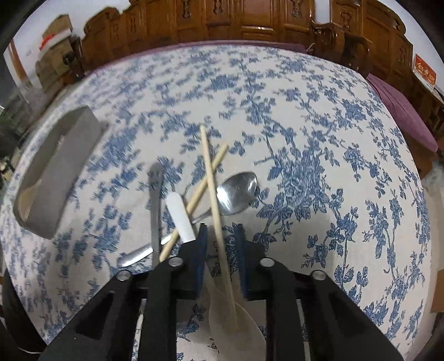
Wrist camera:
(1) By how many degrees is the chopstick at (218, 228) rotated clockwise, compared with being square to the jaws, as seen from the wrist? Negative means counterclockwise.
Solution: -13
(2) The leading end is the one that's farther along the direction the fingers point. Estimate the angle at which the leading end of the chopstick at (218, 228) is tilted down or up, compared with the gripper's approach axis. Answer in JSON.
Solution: {"direction": "up", "degrees": 46}
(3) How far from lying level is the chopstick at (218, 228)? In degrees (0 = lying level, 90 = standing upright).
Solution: 0°
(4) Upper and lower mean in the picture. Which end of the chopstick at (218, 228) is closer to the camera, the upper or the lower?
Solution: Lower
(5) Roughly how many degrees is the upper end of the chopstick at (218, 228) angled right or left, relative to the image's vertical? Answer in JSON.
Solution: {"direction": "left", "degrees": 9}
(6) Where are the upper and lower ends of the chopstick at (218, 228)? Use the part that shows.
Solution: (202, 125) and (235, 329)
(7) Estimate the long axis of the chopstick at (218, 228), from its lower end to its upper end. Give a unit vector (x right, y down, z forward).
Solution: [-0.16, -0.84, 0.52]
